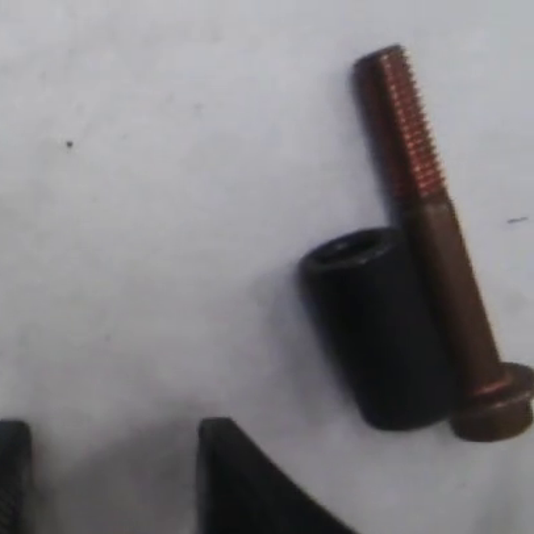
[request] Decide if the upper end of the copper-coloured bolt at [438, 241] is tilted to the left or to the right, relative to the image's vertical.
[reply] left
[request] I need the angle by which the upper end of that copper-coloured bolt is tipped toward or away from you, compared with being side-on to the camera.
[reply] toward by 12 degrees
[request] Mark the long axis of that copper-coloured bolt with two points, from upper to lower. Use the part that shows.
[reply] [375, 53] and [505, 439]
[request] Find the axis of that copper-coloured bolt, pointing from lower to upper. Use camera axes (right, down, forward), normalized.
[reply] x=-0.33, y=-0.93, z=-0.15
